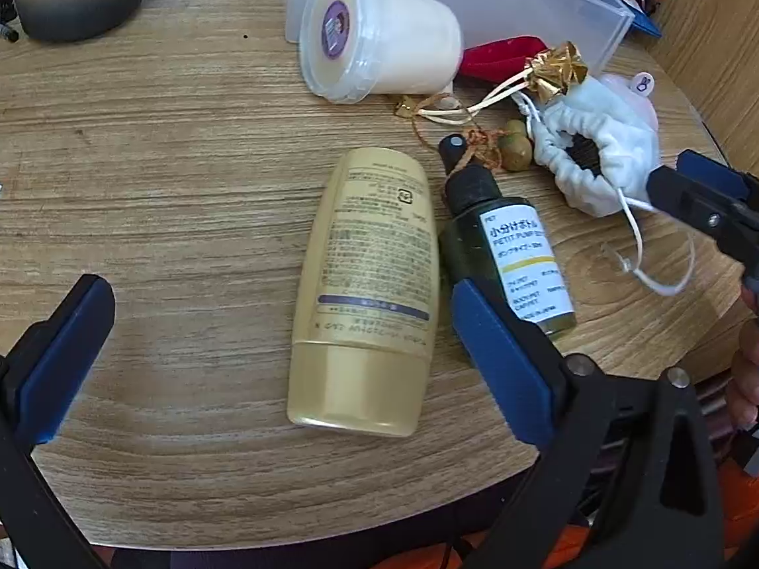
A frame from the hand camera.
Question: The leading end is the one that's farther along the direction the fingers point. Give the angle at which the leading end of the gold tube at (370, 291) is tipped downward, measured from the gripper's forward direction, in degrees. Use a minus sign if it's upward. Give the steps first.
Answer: Ends: upper (379, 147); lower (351, 433)
Axis, lower to upper (right, down, forward): x=0.06, y=-0.92, z=0.39
Fingers: x=-0.22, y=-0.54, z=0.81
Result: -36

